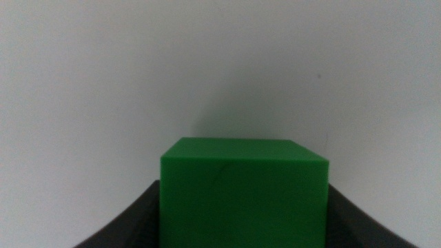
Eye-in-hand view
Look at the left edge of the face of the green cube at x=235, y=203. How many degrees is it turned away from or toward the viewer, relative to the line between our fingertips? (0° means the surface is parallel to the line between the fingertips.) 1 degree away from the viewer
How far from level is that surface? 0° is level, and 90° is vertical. 4 degrees
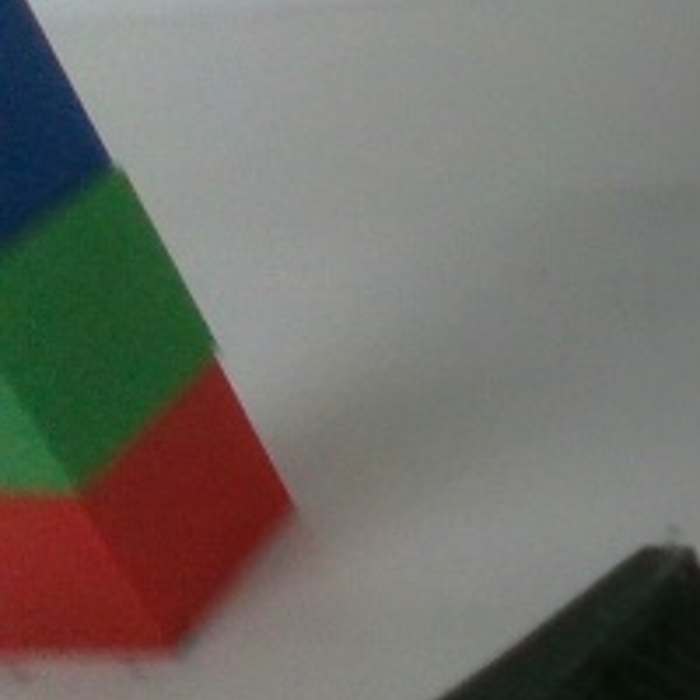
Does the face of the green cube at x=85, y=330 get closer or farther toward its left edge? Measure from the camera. Closer
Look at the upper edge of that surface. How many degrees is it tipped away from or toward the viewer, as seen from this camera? 2 degrees toward the viewer
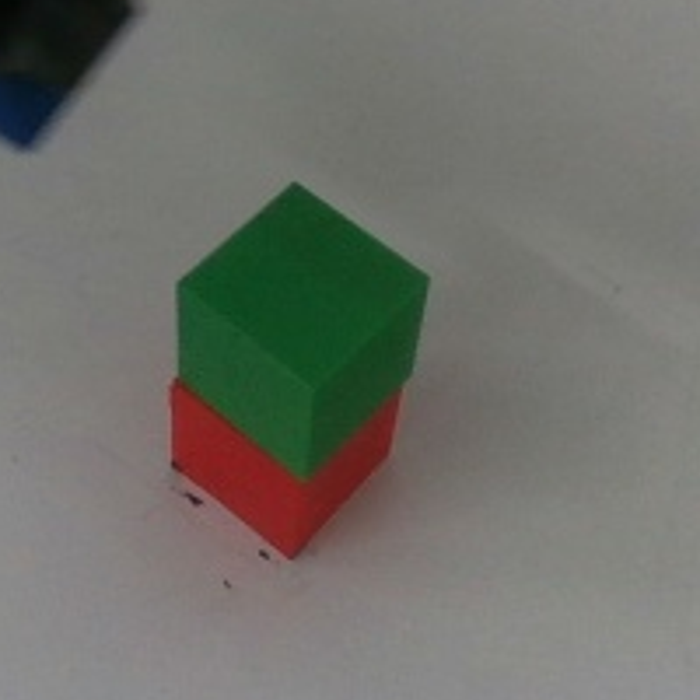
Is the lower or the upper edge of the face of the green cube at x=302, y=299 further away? The upper edge
